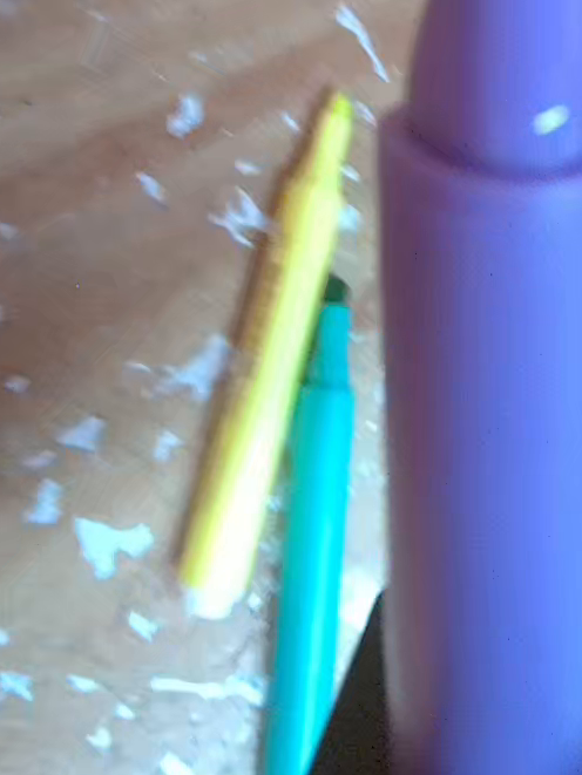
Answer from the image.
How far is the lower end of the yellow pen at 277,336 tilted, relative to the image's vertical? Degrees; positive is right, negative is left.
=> -15
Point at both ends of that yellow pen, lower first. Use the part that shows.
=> 202,617 and 342,93
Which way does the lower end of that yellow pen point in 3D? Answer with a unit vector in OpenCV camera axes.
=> [-0.25, 0.97, 0.01]
